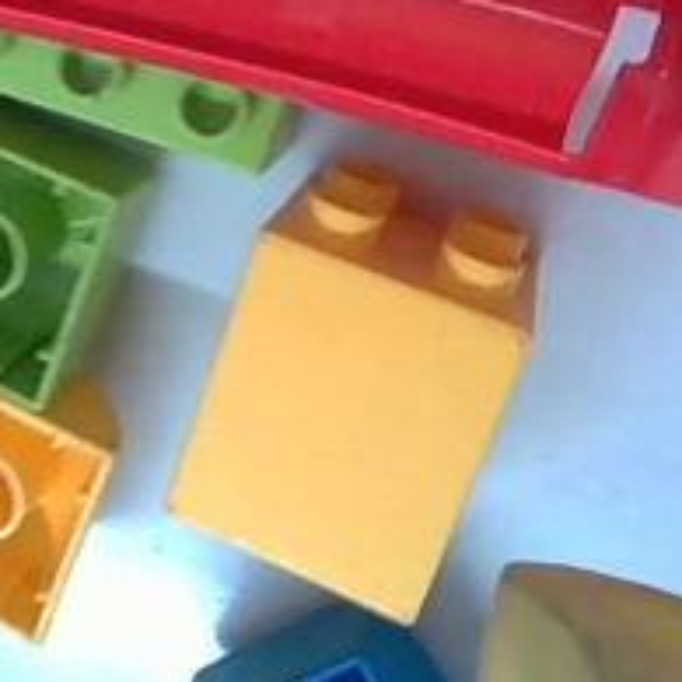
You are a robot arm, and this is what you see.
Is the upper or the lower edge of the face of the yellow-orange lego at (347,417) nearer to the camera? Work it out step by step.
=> Normal (right, down, forward): (-0.15, 0.30, -0.94)
Result: upper
